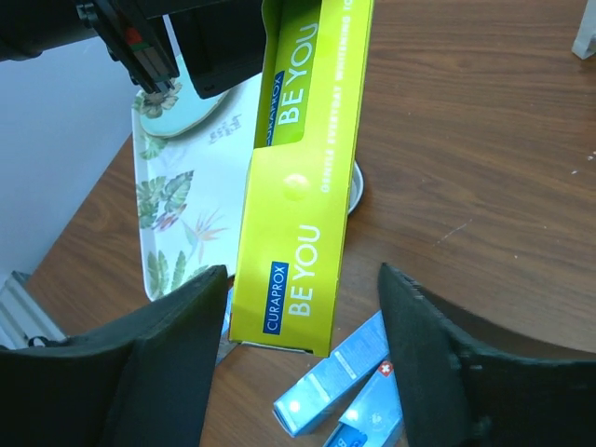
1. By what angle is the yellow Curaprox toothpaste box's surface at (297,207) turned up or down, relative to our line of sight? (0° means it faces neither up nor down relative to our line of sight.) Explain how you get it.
Normal (right, down, forward): x=-0.19, y=-0.17, z=-0.97
Result: up by 13°
